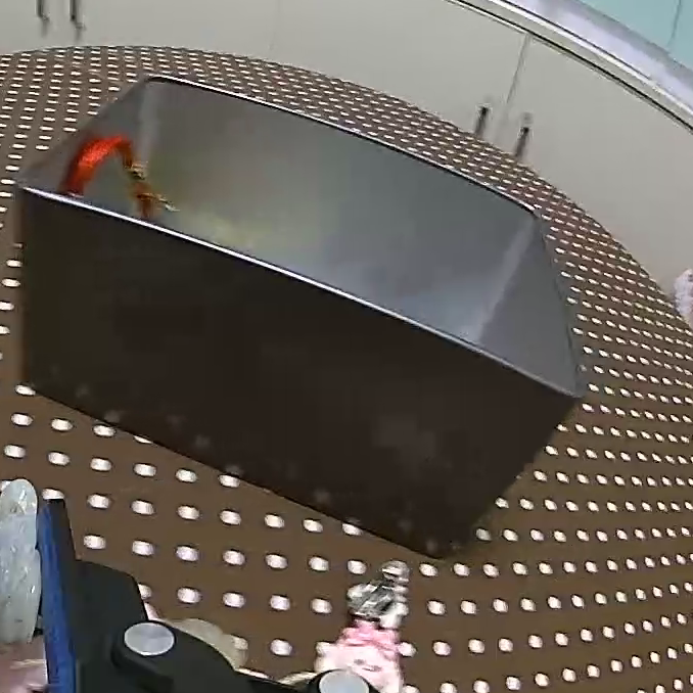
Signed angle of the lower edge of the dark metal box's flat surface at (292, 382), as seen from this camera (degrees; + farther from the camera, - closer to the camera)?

41

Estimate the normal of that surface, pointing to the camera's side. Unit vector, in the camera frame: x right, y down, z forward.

[-0.13, 0.60, -0.79]

